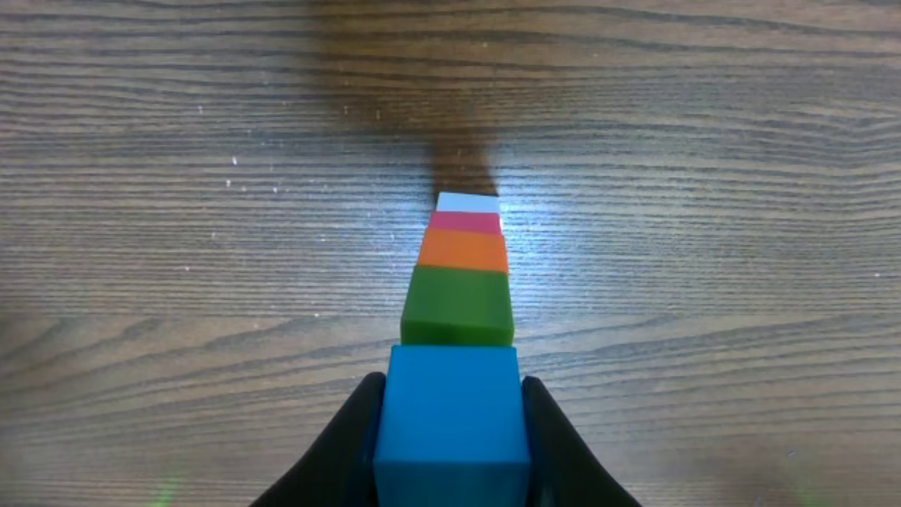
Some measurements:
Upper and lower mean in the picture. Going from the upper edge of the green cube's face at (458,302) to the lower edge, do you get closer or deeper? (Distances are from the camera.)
closer
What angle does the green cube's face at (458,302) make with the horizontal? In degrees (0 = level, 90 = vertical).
87°
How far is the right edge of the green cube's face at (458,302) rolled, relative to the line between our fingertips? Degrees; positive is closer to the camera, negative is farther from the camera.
-2
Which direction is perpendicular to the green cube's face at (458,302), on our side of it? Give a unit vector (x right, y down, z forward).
x=0.06, y=-0.88, z=-0.47
